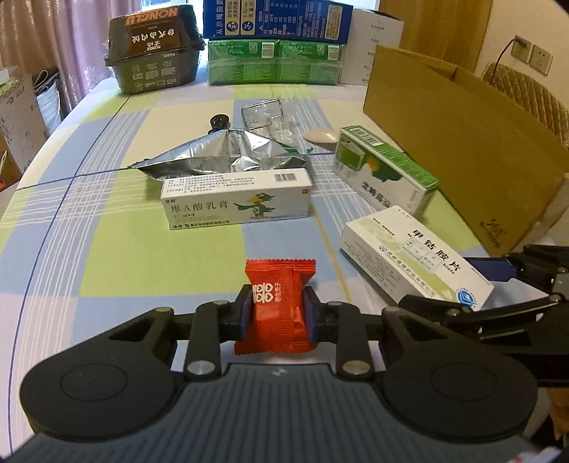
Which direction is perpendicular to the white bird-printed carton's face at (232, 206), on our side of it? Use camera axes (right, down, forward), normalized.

(0.20, 0.72, -0.66)

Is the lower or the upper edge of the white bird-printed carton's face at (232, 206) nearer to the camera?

upper

